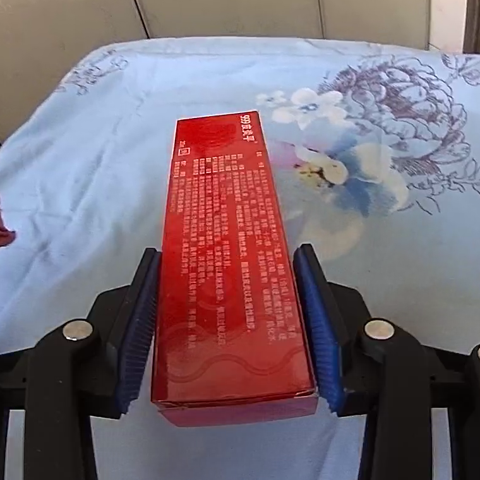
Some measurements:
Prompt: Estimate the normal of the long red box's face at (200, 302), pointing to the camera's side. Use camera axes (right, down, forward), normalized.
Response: [-0.13, -0.65, -0.75]

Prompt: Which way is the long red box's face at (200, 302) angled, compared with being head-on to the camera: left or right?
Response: Left.

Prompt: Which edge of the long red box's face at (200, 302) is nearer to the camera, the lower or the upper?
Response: Lower.

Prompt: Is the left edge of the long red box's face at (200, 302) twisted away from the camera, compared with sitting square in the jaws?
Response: Yep.

